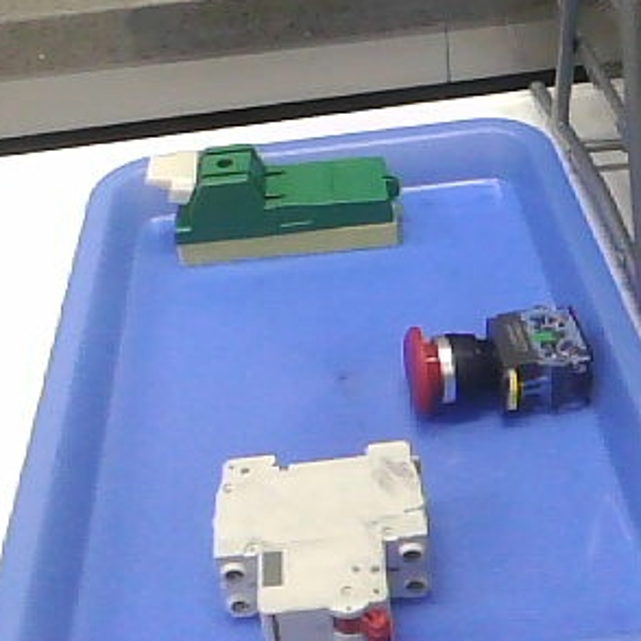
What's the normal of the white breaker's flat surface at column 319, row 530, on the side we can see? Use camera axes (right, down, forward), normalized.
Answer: [-0.08, -0.72, -0.69]
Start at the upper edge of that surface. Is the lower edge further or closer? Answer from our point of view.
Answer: closer
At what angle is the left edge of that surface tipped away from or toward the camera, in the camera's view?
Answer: 5° away
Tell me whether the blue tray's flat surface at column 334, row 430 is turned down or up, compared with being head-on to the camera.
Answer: up
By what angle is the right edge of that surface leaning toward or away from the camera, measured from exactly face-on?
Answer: 7° toward
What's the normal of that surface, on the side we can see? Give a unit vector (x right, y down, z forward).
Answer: [-0.10, -0.73, -0.67]
